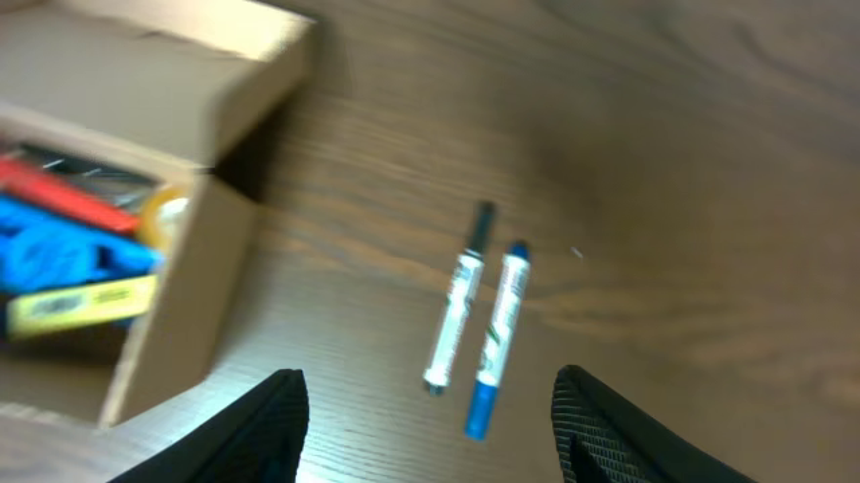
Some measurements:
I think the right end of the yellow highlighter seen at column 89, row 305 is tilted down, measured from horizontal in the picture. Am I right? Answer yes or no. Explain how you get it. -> Ends: right column 158, row 290; left column 3, row 323
Result: no
